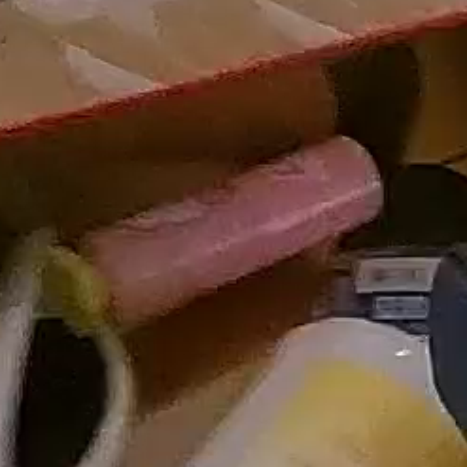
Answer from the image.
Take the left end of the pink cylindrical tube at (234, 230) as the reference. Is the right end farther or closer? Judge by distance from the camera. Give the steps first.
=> Ends: right (376, 171); left (91, 287)
Axis, left to right (right, down, forward): x=0.85, y=-0.35, z=0.39
Result: Farther.
